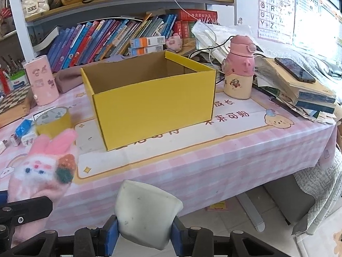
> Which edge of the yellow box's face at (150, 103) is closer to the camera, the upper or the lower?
the upper edge
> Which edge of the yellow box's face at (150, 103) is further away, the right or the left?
the right edge
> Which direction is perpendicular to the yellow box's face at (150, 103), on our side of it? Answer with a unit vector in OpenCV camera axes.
(0.47, 0.52, -0.71)
